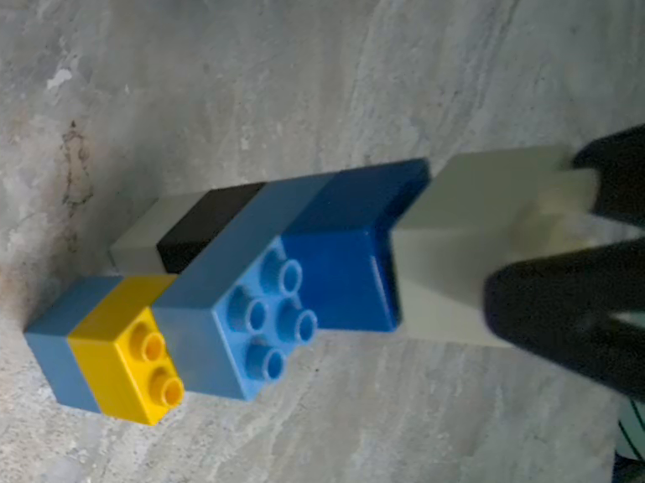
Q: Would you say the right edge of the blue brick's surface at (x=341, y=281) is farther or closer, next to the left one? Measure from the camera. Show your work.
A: Normal (right, down, forward): x=-0.37, y=0.40, z=-0.84
Result: closer
